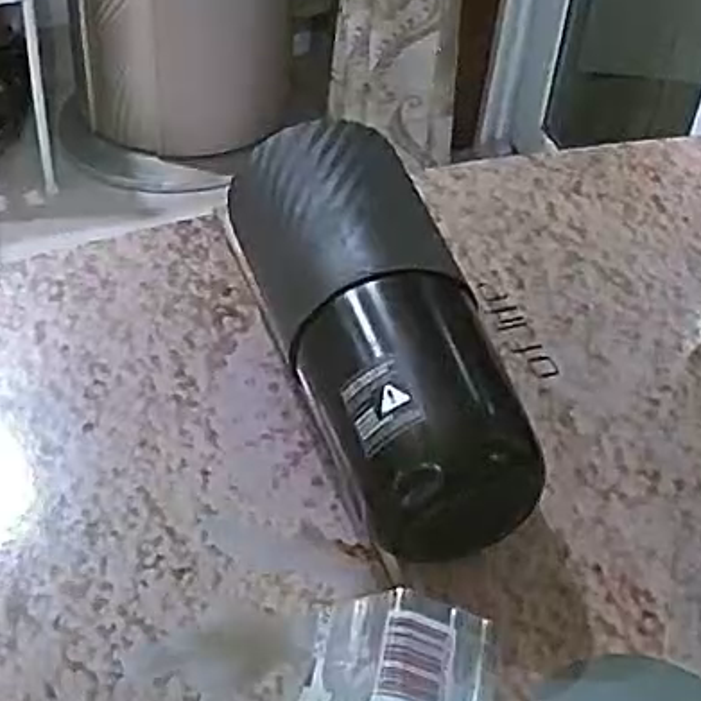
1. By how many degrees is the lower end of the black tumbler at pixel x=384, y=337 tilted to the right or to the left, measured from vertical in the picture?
Right by 23°
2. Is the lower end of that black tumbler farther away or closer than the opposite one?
Closer
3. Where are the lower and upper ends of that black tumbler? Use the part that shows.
x=474, y=551 and x=290, y=126
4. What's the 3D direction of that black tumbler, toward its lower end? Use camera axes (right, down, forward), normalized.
x=0.31, y=0.77, z=-0.55
